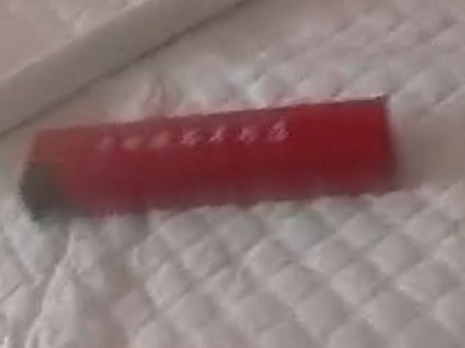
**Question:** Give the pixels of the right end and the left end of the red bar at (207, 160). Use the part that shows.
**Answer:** (394, 139) and (20, 183)

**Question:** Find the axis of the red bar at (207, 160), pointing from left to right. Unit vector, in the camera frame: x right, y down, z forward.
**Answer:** (0.98, -0.11, -0.17)

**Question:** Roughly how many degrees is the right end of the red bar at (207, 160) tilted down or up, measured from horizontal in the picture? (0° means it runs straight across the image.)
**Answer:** 7 degrees up

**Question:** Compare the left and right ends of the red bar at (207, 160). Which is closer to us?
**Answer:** right

